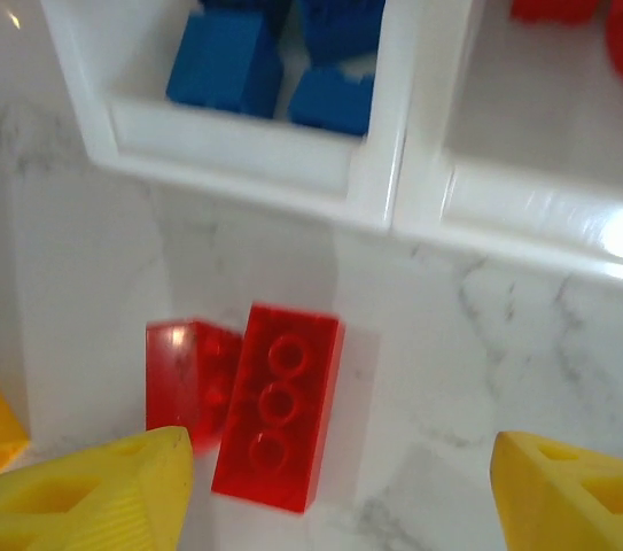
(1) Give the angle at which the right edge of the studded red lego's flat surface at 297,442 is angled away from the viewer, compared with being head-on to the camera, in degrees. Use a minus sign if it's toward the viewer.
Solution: -17
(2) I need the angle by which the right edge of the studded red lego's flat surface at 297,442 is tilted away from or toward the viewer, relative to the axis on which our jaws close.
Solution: toward by 11°
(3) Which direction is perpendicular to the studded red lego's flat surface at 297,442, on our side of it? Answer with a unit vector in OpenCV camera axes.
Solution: x=-0.26, y=-0.24, z=-0.94
